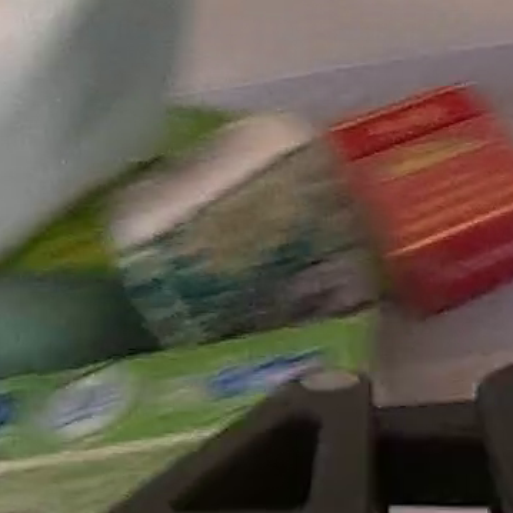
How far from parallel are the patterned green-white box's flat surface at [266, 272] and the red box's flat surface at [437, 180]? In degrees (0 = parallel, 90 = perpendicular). 89°
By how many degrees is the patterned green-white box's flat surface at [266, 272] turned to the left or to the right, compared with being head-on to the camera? 26° right
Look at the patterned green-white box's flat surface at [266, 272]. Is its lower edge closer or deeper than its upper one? deeper
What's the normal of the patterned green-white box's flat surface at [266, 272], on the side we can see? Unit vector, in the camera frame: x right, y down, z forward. x=0.38, y=0.46, z=-0.80
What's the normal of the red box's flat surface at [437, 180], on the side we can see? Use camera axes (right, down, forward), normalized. x=-0.31, y=-0.74, z=-0.59
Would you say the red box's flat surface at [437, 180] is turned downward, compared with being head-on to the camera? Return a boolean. false
